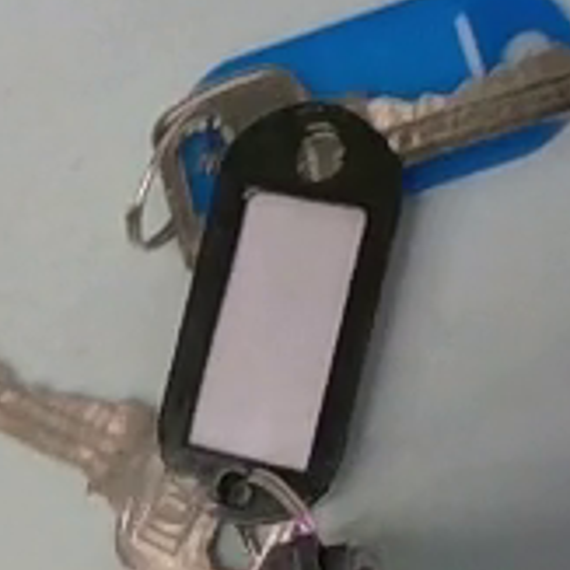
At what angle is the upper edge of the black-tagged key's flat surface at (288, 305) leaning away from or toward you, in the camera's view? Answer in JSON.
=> {"direction": "away", "degrees": 5}
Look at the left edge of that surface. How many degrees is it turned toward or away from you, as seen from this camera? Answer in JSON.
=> {"direction": "away", "degrees": 10}
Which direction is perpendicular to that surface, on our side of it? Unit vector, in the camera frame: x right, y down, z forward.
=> [-0.17, -0.11, -0.98]
